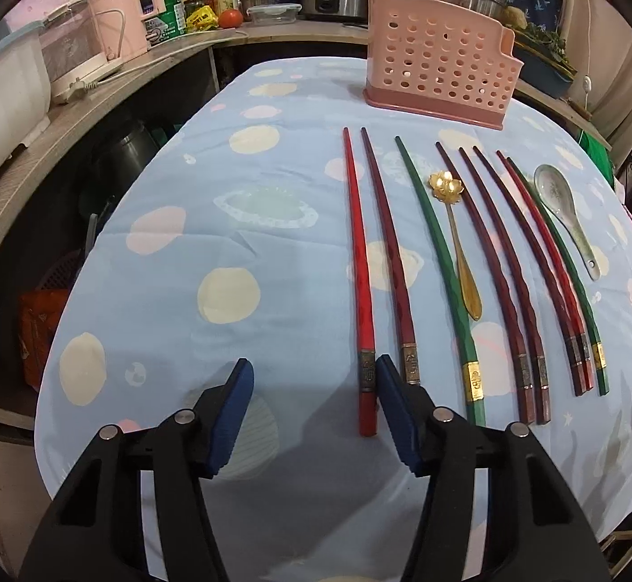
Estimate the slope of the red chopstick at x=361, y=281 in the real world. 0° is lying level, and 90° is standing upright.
0 deg
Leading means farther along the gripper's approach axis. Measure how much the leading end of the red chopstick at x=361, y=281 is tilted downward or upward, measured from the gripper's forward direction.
47 deg up
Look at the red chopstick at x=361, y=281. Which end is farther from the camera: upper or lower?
upper
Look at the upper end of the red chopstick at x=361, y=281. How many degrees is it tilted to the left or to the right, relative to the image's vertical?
4 deg left
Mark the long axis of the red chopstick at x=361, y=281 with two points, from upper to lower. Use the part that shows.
x=345, y=127 and x=367, y=436
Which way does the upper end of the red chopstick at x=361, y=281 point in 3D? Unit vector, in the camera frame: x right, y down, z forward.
[0.02, -0.88, 0.47]
